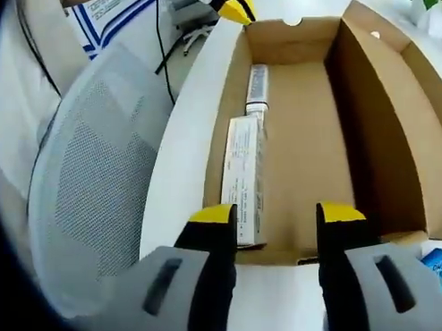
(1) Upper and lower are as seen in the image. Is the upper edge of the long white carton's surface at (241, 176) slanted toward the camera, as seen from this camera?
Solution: Nope.
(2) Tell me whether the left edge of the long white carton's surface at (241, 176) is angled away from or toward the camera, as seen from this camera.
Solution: Away.
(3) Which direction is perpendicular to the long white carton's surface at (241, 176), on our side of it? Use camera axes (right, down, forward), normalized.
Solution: [-0.31, -0.39, -0.87]
